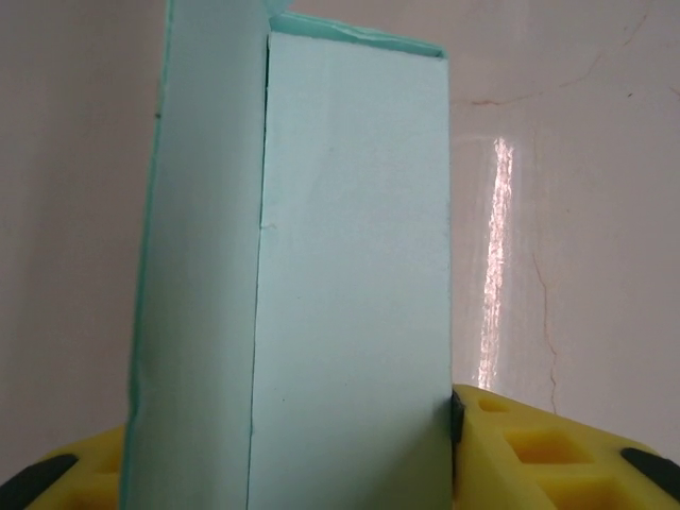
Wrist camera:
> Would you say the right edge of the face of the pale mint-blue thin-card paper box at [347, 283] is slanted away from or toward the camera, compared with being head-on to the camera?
Away from the camera
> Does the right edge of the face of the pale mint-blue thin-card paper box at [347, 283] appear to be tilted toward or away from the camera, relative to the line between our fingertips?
Away from the camera
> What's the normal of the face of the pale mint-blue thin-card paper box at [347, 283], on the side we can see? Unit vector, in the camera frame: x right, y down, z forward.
(0.20, -0.15, -0.97)
